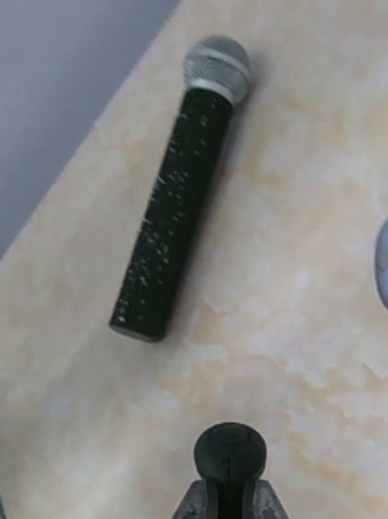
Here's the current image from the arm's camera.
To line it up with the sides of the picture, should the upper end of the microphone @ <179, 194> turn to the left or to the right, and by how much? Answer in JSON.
{"turn": "left", "degrees": 17}
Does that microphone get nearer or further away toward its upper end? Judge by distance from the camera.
Further away.
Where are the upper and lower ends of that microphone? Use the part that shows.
<227, 37> and <136, 338>
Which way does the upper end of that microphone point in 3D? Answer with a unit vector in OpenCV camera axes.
x=0.28, y=-0.92, z=0.26
